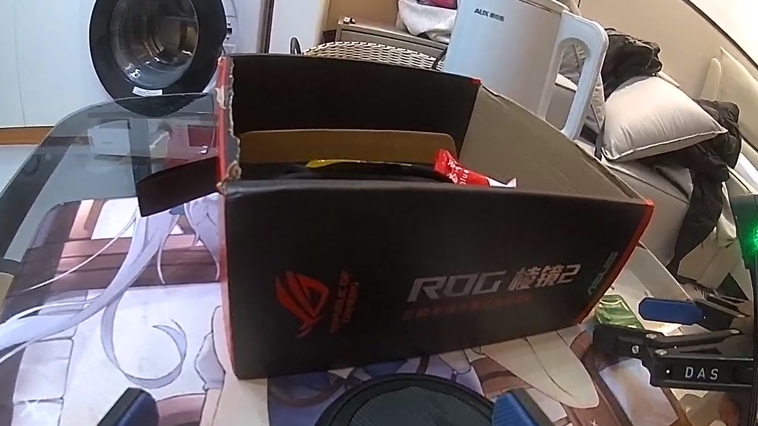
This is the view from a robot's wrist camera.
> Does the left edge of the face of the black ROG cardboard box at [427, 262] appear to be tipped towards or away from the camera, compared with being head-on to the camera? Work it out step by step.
Normal (right, down, forward): x=0.33, y=0.55, z=-0.76
Result: towards the camera
